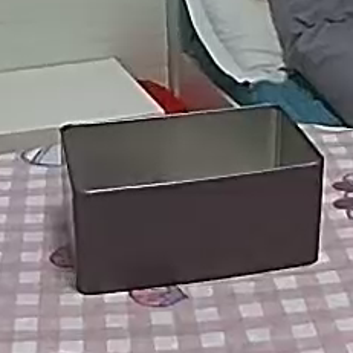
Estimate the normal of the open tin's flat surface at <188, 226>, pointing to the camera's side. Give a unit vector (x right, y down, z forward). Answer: [0.20, 0.43, -0.88]
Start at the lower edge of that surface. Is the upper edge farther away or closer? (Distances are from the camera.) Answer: Closer
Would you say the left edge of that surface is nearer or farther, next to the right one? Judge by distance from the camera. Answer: Nearer
